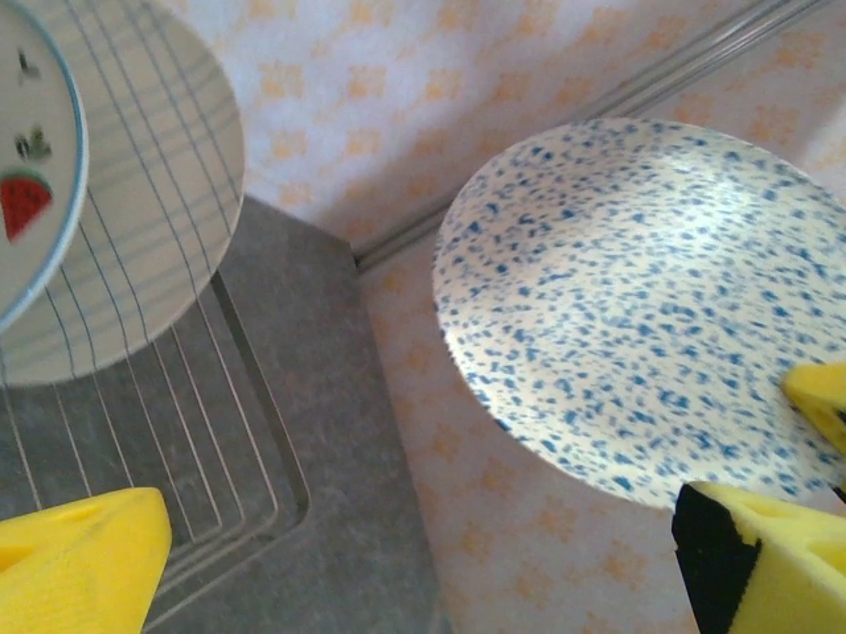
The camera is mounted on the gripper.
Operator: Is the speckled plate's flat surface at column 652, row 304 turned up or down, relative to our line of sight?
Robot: Up
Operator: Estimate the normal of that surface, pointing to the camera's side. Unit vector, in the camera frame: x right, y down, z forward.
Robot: [-0.06, -0.46, -0.89]
